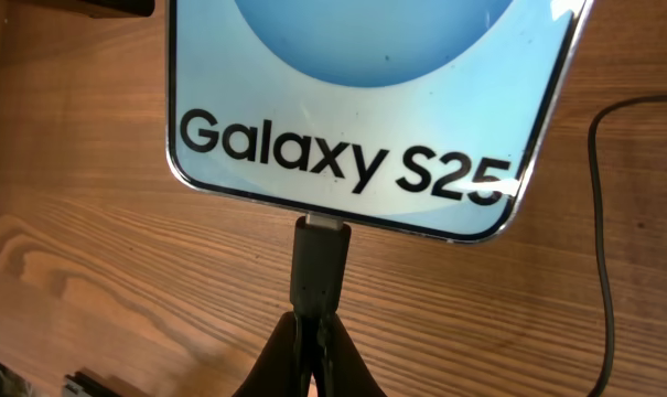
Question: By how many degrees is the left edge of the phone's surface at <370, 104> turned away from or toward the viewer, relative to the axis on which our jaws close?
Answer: Away by 11°

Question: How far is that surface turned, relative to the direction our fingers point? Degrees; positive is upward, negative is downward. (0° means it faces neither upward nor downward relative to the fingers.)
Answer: 7

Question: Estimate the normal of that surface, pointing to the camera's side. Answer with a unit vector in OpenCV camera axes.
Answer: (-0.14, 0.29, -0.95)

